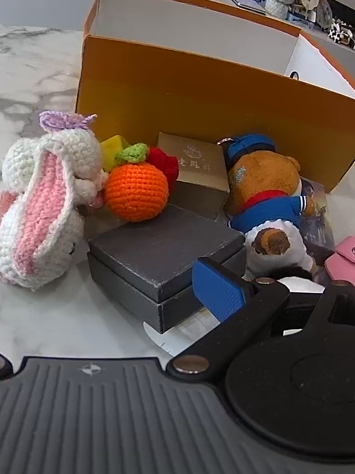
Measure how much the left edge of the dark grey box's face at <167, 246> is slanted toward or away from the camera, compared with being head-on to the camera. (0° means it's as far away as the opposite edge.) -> away by 4 degrees
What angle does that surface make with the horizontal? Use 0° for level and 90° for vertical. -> 26 degrees
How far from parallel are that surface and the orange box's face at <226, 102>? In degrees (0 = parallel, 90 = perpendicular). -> 71 degrees
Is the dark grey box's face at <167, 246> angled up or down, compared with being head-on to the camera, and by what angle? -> up by 54 degrees
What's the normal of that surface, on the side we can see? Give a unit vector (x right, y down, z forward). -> (-0.03, -0.83, -0.56)
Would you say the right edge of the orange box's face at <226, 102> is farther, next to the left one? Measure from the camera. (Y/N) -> Y
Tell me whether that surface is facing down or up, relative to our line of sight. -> down
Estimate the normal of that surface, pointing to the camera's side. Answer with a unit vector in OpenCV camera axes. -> (0.08, 0.80, -0.60)
